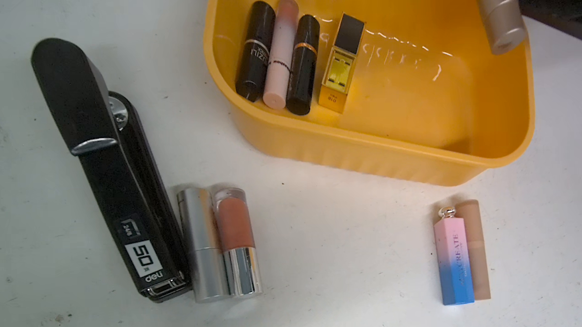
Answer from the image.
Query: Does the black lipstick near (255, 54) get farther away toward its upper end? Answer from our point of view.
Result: yes
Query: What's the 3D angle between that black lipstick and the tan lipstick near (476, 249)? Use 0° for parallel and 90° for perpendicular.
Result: 15°
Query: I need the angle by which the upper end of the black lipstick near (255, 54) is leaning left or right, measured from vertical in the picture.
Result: 11° right
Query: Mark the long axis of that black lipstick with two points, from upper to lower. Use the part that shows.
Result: (266, 3) and (246, 100)
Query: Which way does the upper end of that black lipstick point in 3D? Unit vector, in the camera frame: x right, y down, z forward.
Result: [0.20, -0.91, 0.37]
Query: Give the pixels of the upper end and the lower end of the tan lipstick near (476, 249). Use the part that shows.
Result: (469, 199) and (484, 300)
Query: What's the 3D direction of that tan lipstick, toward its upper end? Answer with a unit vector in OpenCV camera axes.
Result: [-0.05, -0.90, 0.44]
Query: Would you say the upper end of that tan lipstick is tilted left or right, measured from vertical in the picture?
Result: left
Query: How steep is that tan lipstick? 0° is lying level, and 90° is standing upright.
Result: 2°
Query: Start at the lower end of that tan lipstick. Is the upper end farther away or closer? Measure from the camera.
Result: farther away
